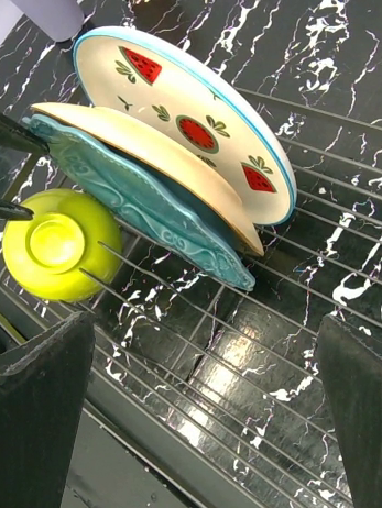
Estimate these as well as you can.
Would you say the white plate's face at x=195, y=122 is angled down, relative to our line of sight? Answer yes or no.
yes
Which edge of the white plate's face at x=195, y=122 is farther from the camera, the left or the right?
the left edge
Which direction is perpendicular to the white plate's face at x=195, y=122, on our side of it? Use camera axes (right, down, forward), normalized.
[-0.57, 0.80, -0.18]
